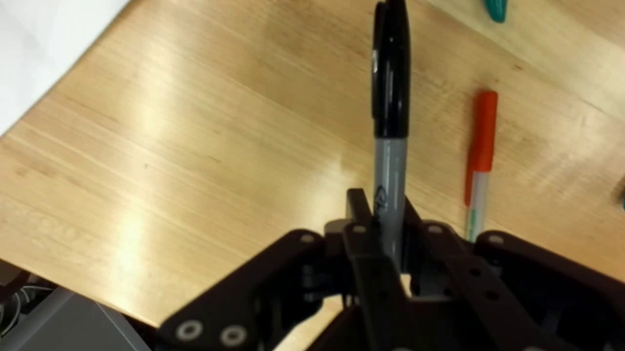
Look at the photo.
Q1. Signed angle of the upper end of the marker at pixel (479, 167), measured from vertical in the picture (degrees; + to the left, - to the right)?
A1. -7

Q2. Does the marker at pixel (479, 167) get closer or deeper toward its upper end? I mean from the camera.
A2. closer

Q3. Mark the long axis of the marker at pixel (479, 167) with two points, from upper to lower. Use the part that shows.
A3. (488, 90) and (470, 241)

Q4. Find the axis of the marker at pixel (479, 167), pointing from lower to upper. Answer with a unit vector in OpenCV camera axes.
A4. (-0.07, -0.92, -0.38)

